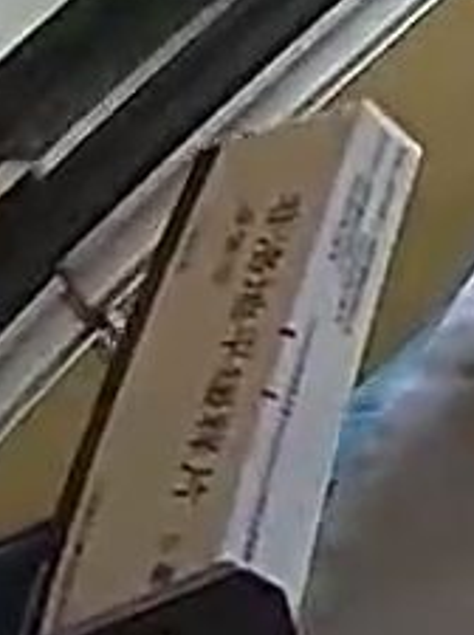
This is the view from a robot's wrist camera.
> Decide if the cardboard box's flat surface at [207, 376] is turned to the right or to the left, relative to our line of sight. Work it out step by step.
Normal (right, down, forward): (-0.66, -0.50, -0.56)
Result: left
